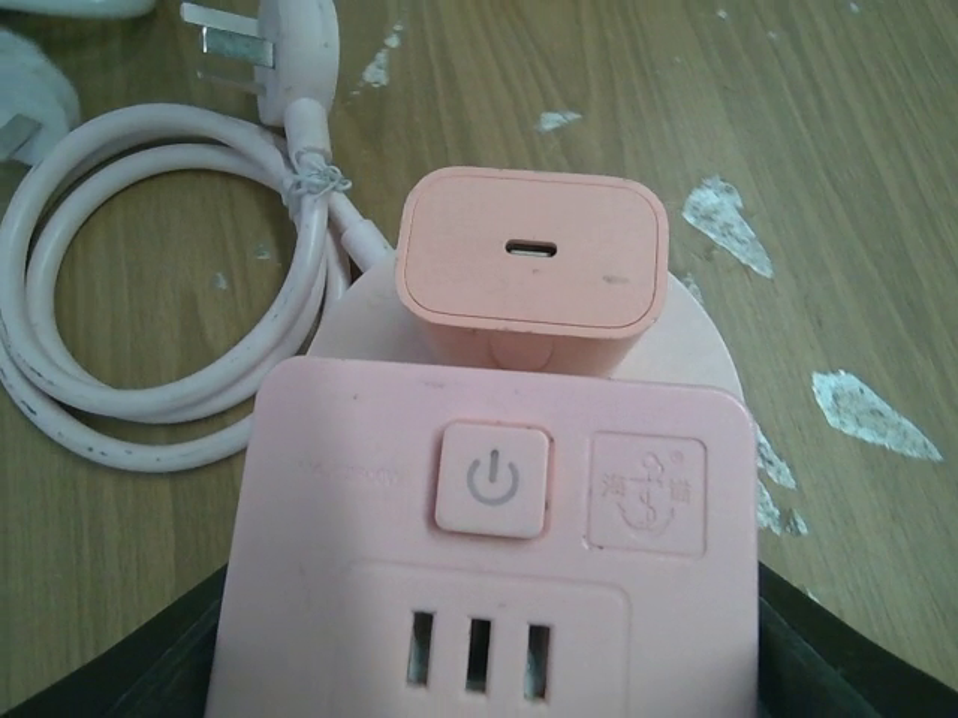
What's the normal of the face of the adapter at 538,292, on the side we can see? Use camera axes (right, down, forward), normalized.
[-0.05, -0.25, -0.97]

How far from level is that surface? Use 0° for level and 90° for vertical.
2°

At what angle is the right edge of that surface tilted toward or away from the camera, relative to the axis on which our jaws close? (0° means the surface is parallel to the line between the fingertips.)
Toward the camera by 2°

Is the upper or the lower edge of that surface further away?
The upper edge

